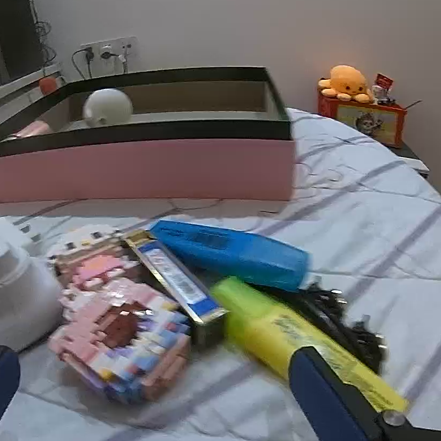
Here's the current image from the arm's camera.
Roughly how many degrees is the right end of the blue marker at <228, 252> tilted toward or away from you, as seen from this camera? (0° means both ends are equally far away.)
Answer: Toward by 31 degrees
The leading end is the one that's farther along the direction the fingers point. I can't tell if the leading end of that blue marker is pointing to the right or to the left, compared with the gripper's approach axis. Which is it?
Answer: Left
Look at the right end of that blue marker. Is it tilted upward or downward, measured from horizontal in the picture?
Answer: Down
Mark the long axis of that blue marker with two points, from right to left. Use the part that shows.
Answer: <306, 275> and <149, 230>
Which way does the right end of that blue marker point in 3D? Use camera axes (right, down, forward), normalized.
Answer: x=0.83, y=0.18, z=-0.53
